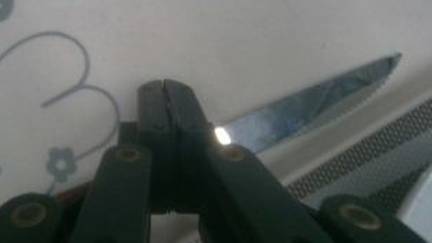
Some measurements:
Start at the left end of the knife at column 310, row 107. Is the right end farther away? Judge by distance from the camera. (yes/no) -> Yes
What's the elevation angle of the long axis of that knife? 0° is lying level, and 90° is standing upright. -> 2°
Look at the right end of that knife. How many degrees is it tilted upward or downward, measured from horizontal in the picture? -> 26° up
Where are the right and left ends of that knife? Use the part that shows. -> column 406, row 60 and column 233, row 144
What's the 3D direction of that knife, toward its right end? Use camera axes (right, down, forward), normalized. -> (0.87, -0.44, 0.21)
